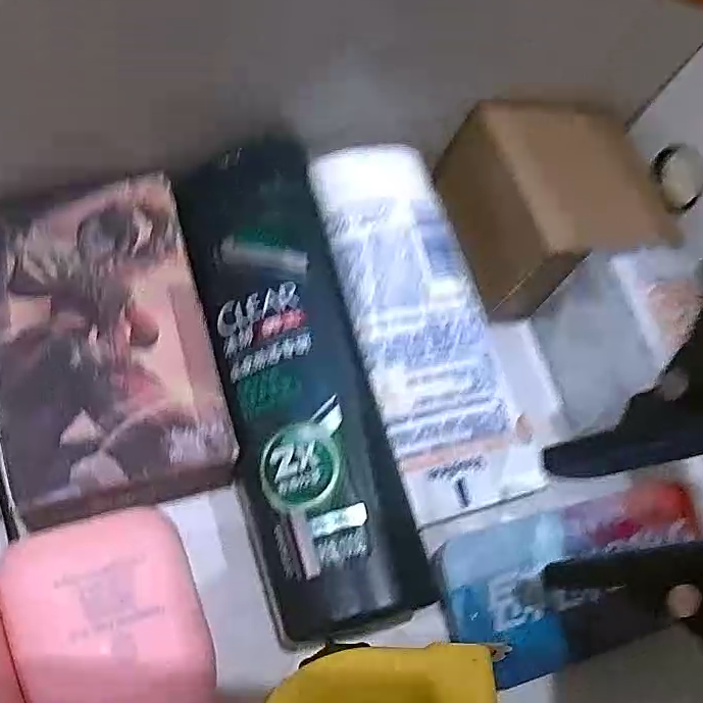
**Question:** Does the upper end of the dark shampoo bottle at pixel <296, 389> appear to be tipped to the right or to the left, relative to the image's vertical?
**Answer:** to the left

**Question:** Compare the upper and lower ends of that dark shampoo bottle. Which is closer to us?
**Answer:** the lower end

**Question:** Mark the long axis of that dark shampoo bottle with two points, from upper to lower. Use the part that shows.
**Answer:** <232, 145> and <363, 634>

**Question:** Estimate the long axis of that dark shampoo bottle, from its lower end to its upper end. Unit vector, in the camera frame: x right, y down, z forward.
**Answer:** x=-0.26, y=-0.91, z=0.33

